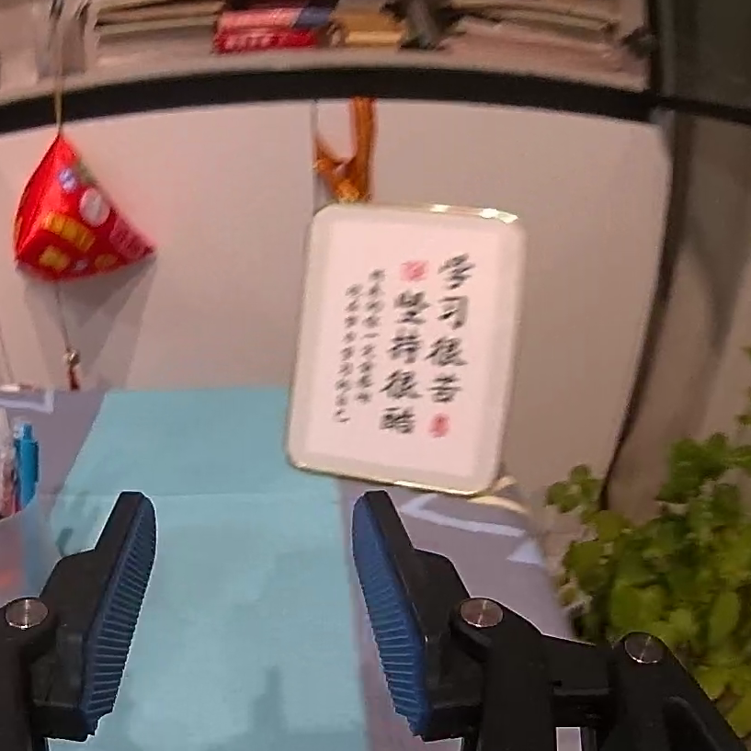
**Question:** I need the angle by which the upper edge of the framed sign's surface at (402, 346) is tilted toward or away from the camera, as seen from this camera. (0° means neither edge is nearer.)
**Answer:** 0°

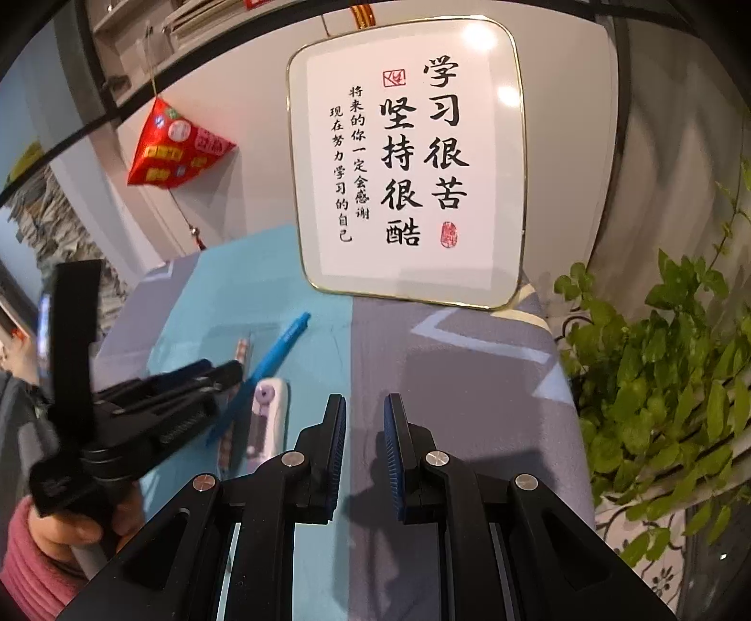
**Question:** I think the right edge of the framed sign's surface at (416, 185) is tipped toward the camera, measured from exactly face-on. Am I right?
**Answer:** Yes

